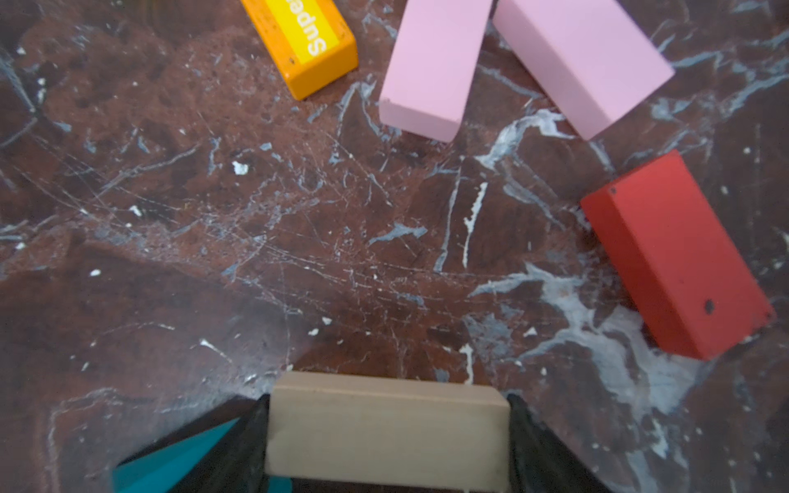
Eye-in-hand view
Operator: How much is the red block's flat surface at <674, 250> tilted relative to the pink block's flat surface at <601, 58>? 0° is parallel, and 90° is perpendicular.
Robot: 2 degrees
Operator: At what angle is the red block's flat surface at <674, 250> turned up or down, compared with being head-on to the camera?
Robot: 8 degrees up
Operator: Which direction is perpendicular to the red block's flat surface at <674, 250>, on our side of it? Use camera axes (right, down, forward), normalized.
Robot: (0.04, -0.11, -0.99)
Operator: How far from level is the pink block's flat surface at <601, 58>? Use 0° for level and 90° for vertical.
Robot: 2 degrees
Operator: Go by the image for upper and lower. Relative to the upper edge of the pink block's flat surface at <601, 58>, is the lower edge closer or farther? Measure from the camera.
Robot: closer
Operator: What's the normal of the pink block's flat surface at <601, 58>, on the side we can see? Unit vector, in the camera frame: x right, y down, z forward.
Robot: (0.02, -0.08, -1.00)
